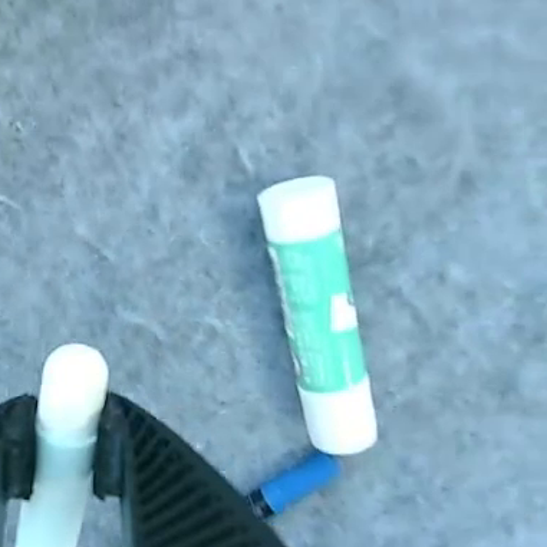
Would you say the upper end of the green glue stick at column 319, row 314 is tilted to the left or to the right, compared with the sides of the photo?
Left.
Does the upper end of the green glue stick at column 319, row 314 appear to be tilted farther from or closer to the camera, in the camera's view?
Closer.
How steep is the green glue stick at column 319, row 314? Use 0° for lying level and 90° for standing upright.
0°.
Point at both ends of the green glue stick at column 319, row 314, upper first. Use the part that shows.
column 294, row 179 and column 346, row 454
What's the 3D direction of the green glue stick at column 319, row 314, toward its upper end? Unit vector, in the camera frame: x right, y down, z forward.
(-0.19, -0.91, -0.36)
